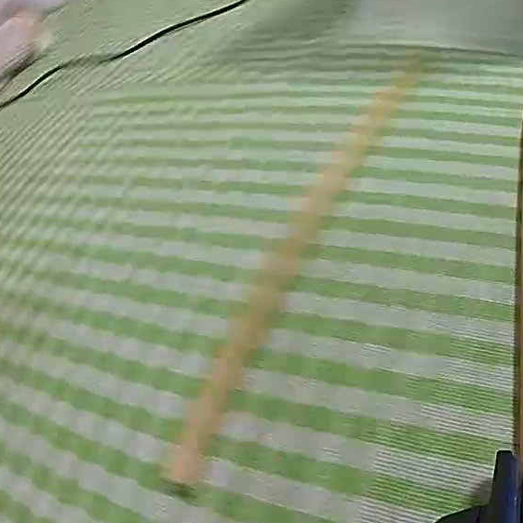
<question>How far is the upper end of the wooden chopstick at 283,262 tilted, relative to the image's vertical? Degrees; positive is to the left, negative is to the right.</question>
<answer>-30</answer>
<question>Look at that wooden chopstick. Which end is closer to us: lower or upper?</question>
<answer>The lower end.</answer>
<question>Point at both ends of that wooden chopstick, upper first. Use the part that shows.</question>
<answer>421,53 and 174,485</answer>
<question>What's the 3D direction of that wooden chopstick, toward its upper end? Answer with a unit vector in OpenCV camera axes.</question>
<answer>(0.43, -0.70, 0.57)</answer>
